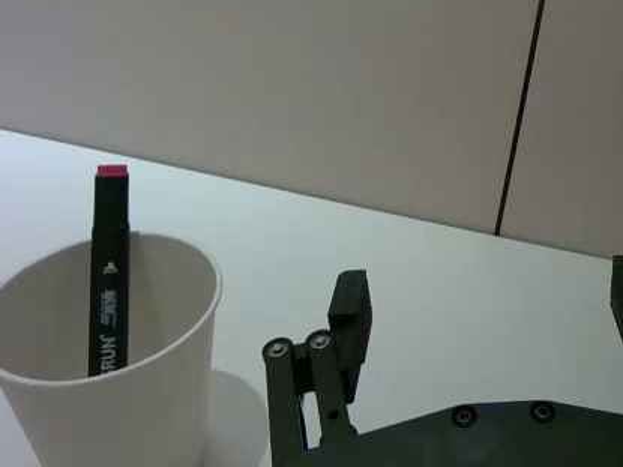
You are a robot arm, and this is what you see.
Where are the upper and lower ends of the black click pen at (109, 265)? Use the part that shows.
(111, 165) and (107, 372)

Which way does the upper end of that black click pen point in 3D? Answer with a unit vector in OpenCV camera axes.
x=-0.04, y=-1.00, z=-0.08

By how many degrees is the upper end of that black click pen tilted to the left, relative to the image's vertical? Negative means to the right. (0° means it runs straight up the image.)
-1

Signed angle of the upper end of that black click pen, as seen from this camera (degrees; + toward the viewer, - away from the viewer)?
6

